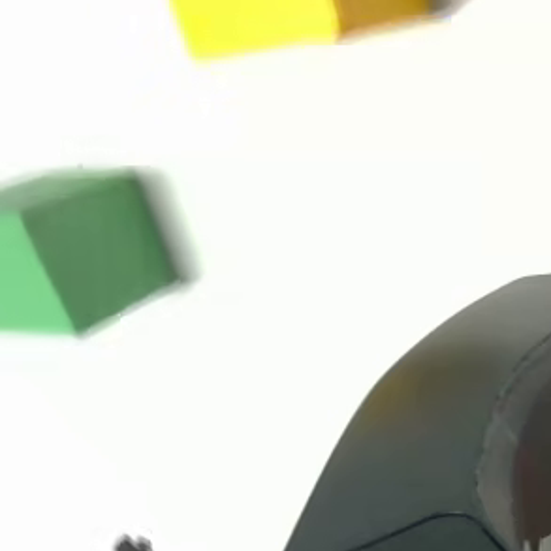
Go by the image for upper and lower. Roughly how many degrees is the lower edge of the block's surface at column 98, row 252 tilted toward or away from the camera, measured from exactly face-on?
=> Toward by 3°.
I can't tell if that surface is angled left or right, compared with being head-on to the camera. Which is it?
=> Right.
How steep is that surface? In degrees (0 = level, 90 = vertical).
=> 90°.
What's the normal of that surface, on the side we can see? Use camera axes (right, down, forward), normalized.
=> (0.76, -0.03, -0.65)
